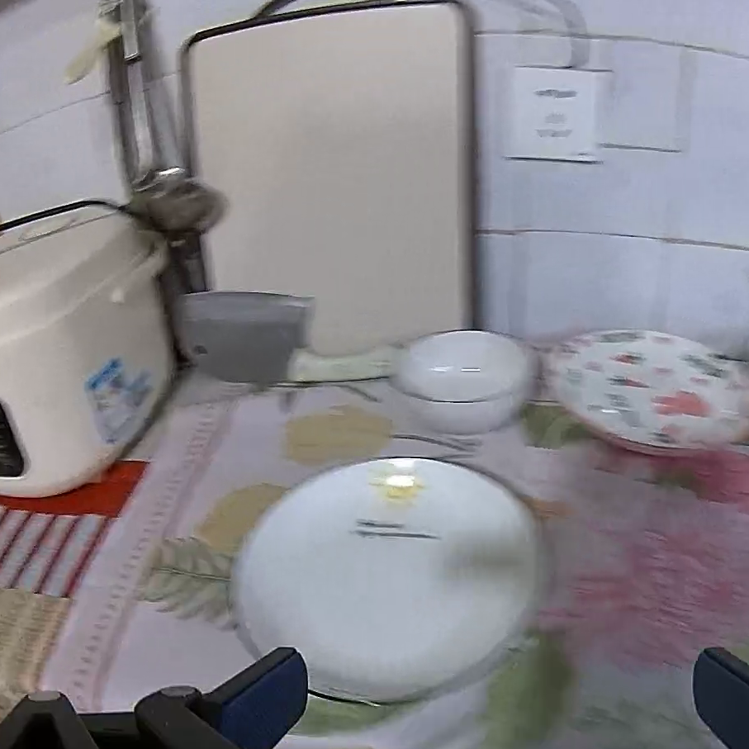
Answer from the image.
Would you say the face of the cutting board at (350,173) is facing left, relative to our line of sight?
yep
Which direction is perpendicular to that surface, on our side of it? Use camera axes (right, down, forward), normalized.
x=-0.20, y=0.41, z=-0.89
